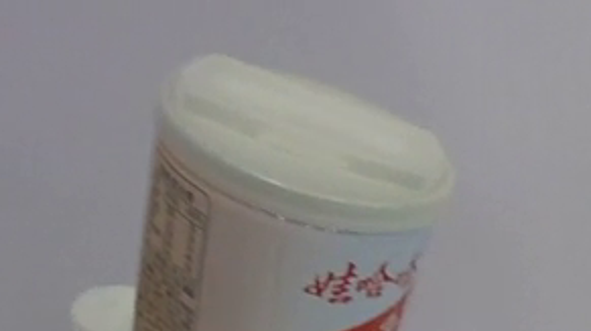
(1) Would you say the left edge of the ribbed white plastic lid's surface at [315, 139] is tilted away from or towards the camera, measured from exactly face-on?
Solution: towards
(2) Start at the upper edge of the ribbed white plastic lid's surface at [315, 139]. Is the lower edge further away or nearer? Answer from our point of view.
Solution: nearer
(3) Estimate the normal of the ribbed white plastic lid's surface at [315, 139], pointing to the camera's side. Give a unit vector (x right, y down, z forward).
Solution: [0.22, -0.82, -0.53]
